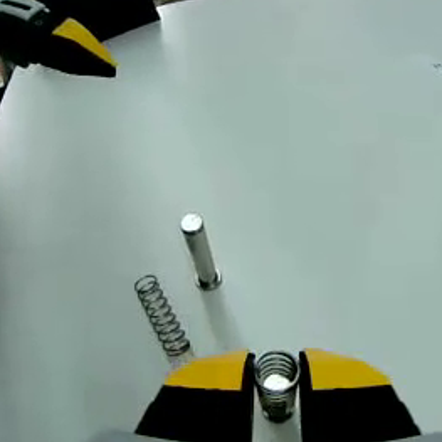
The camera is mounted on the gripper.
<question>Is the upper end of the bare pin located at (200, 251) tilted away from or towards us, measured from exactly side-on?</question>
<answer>Towards.</answer>
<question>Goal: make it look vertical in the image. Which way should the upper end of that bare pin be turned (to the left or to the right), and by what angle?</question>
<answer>Turn it 17 degrees right.</answer>
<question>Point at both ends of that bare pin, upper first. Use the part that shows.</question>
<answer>(189, 213) and (211, 288)</answer>
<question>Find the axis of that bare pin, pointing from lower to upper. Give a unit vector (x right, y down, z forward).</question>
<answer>(-0.12, -0.63, -0.77)</answer>
